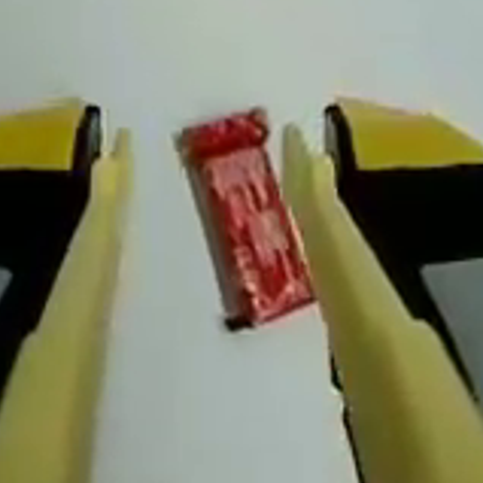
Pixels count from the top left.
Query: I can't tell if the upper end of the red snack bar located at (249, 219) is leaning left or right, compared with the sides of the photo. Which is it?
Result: left
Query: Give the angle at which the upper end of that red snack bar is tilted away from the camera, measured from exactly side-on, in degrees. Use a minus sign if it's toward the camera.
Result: 2
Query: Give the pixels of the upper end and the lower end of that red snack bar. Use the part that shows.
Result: (219, 118) and (280, 319)
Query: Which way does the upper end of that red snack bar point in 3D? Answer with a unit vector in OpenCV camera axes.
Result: (-0.27, -0.96, 0.01)
